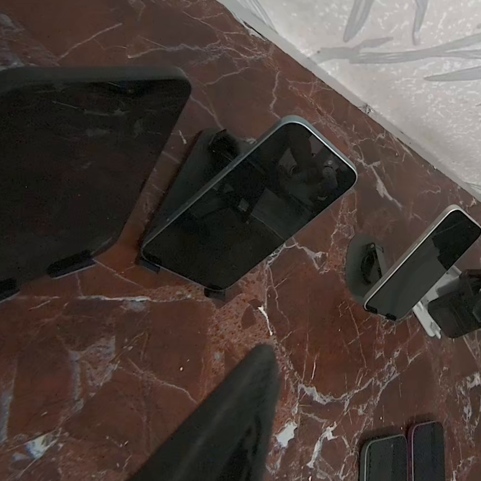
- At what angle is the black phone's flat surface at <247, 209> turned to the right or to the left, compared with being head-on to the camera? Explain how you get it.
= Normal (right, down, forward): (-0.03, 0.71, -0.70)
Result: 3° left.
